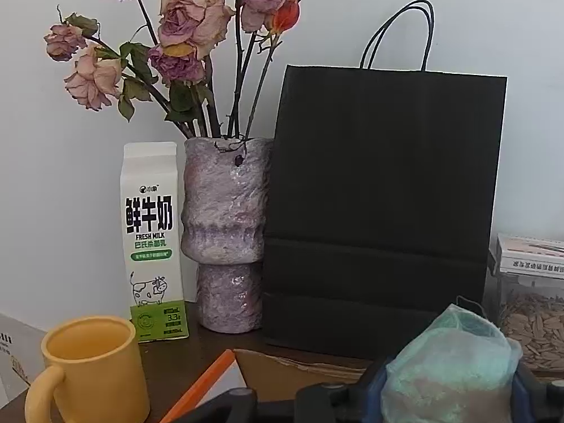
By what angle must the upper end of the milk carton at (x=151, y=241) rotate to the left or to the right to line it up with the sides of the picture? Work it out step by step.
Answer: Ends: upper (x=149, y=142); lower (x=164, y=340)
Result: turn it 4° right
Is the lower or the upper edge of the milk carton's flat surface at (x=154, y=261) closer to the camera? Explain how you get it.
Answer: Normal (right, down, forward): (0.28, 0.12, -0.95)
Result: upper
